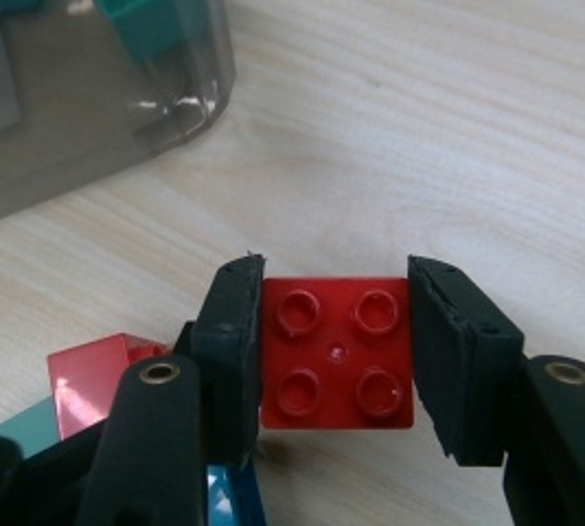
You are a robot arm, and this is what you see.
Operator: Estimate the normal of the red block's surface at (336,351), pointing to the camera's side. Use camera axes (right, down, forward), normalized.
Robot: x=0.01, y=-0.18, z=-0.98
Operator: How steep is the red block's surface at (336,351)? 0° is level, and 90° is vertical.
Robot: 6 degrees
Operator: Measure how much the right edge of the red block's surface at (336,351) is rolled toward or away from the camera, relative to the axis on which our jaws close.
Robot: Away by 1 degree
